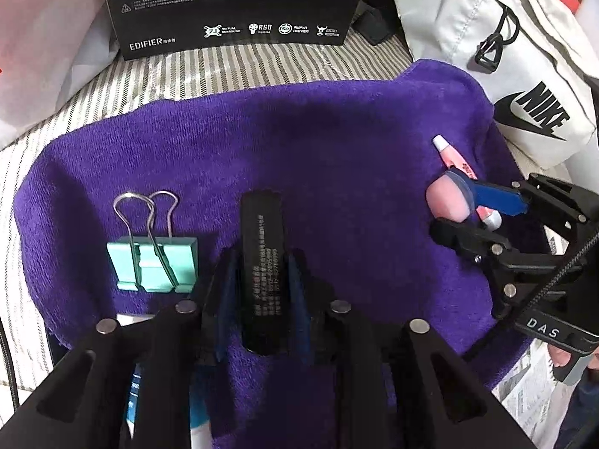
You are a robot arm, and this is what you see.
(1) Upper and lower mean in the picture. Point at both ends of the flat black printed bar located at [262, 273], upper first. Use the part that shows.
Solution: [262, 189] and [263, 355]
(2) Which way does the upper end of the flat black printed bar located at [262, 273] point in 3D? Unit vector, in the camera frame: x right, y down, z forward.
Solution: x=-0.05, y=-0.96, z=0.27
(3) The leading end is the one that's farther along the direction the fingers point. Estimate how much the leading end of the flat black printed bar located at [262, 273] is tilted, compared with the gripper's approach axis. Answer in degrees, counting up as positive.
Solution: 51
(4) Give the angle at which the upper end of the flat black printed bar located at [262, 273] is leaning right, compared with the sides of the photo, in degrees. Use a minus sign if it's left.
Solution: 0
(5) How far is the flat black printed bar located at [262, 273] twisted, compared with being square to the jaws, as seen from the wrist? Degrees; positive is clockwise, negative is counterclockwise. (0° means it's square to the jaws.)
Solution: 0
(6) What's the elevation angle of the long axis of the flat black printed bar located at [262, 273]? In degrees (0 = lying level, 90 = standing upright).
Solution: 1°.
